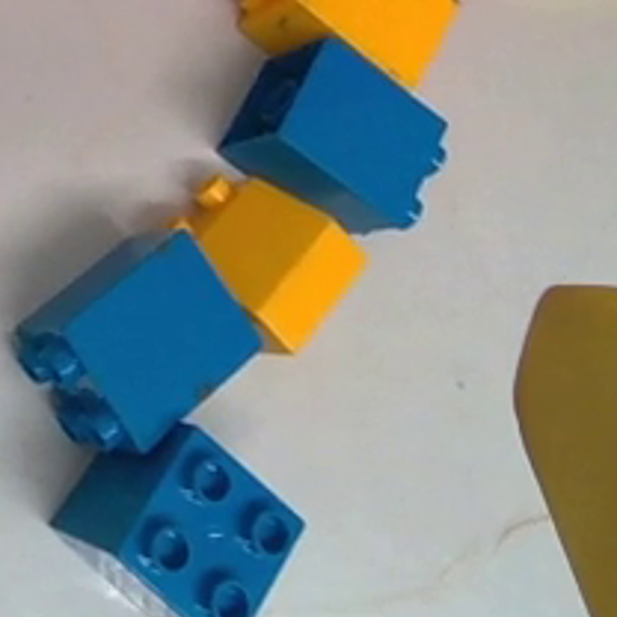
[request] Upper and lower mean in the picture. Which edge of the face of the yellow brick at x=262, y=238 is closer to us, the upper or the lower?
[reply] lower
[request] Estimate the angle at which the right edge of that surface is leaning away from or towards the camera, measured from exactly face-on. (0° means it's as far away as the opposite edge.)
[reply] towards by 6°
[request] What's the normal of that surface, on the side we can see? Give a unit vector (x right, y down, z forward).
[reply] [-0.06, -0.45, -0.89]
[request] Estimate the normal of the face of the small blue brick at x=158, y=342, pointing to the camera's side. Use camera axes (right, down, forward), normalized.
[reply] [0.51, -0.05, -0.86]
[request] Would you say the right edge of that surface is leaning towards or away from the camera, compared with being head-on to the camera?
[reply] away
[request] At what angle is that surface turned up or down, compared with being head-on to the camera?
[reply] up by 1°
